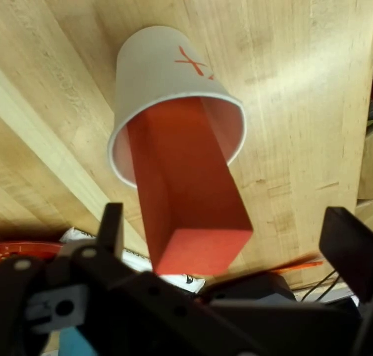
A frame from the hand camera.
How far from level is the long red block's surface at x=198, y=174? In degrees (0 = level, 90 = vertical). 90 deg.
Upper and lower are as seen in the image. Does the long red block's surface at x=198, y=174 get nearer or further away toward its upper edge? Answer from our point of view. Further away.
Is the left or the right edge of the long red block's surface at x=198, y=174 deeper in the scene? Right.
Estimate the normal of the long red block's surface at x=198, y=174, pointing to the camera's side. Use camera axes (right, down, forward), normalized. x=0.29, y=-0.65, z=-0.71
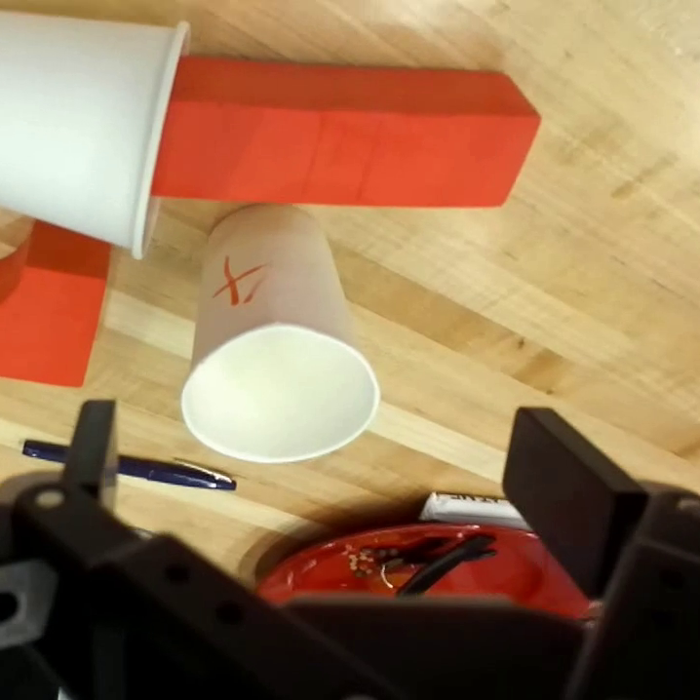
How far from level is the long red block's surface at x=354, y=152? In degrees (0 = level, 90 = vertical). 4 deg.
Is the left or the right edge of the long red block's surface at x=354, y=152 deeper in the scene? Right.
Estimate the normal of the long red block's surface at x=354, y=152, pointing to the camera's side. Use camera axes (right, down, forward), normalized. x=0.20, y=0.71, z=-0.68
